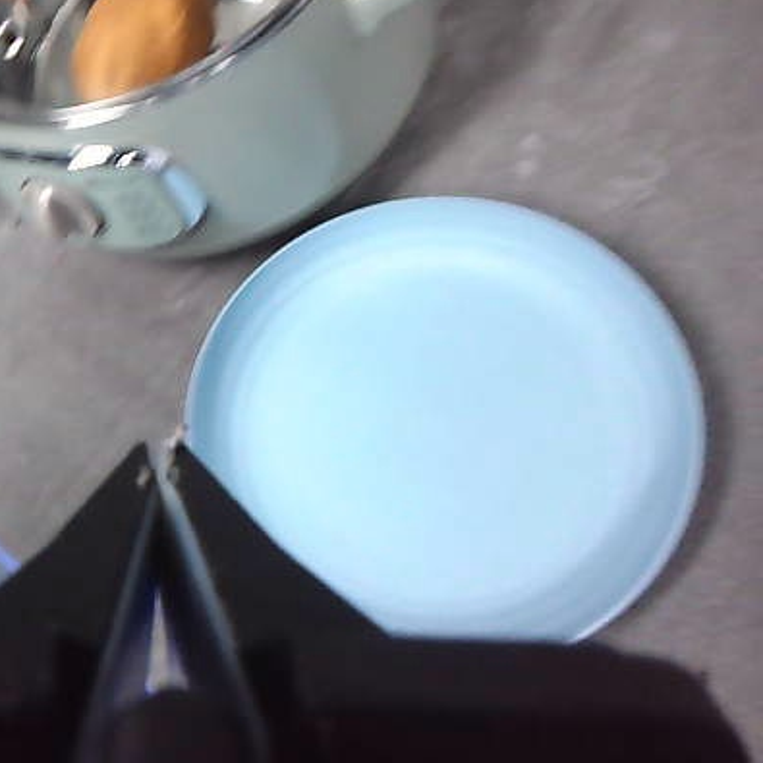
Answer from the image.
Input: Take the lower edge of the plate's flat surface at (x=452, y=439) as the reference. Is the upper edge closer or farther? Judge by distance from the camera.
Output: farther
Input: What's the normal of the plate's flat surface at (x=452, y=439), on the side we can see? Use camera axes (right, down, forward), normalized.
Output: x=-0.17, y=-0.34, z=-0.93
